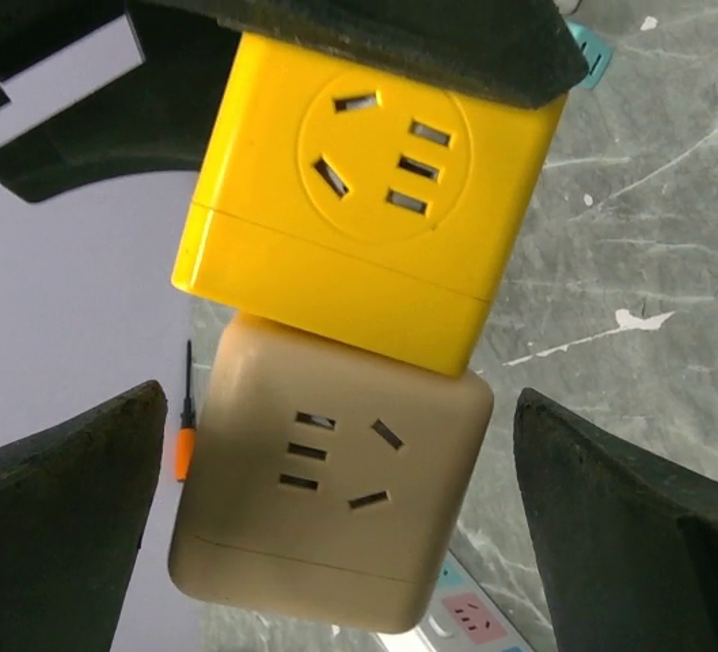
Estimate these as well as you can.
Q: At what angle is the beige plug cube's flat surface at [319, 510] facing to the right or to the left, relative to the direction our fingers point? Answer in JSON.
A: {"direction": "right", "degrees": 6}
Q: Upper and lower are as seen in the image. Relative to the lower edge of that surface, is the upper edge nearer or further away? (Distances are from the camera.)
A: Nearer.
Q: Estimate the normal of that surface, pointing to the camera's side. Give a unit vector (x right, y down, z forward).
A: [0.07, 0.16, -0.98]
